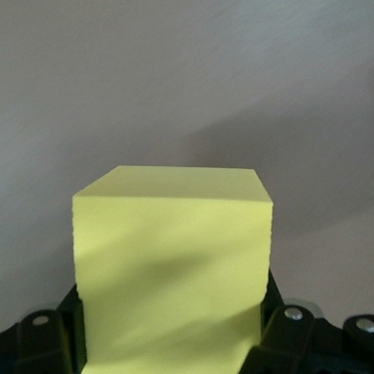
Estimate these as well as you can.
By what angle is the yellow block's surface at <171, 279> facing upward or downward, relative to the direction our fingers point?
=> 1° downward.
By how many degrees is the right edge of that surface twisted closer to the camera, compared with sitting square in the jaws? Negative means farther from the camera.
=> 2
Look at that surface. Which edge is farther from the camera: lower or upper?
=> The lower edge.
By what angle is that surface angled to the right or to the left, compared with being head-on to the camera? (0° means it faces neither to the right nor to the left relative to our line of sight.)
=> 7° to the left.
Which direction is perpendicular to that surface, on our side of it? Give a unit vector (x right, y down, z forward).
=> [-0.07, 0.25, -0.97]
